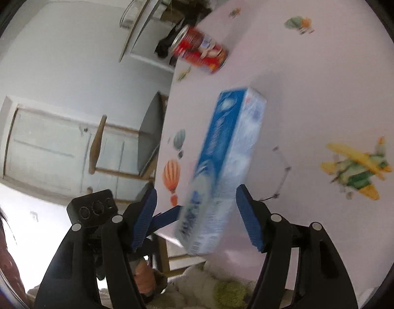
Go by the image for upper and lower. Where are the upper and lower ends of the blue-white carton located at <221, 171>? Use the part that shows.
<247, 87> and <188, 253>
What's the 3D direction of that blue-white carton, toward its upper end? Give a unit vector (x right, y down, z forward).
[0.32, -0.95, -0.07]
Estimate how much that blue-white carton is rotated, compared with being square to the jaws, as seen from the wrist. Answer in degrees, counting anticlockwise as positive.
-19
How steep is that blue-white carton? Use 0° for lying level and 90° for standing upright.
1 deg
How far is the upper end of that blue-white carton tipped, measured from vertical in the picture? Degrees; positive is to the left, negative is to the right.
-20
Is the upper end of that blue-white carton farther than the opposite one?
no
